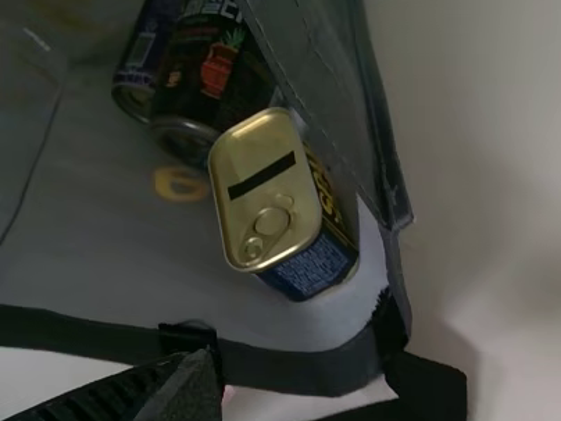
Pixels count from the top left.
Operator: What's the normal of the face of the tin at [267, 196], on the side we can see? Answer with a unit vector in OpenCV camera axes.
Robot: (-0.52, -0.51, -0.69)
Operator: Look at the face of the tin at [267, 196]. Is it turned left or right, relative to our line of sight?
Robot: left
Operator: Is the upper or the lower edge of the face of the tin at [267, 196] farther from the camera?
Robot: the upper edge
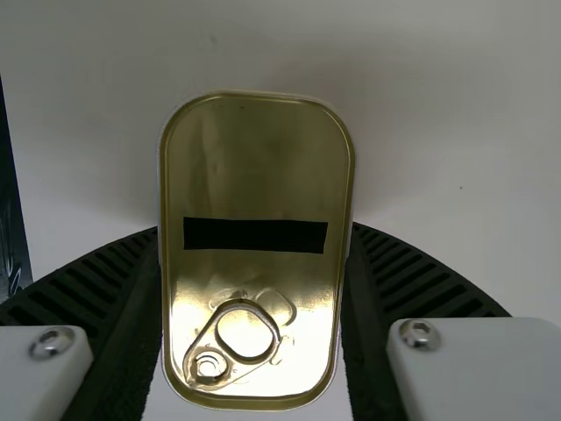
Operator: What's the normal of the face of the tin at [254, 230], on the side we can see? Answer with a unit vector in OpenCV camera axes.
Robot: (0.04, 0.23, -0.97)
